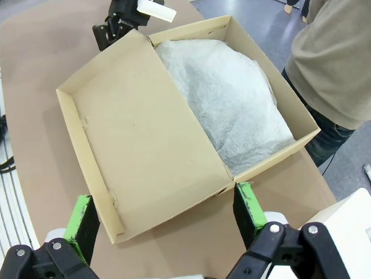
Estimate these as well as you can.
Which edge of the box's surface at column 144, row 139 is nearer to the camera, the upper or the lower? the lower edge
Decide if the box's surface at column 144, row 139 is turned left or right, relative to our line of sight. left
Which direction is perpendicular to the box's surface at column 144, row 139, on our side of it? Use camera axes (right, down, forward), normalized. [-0.37, -0.15, -0.92]
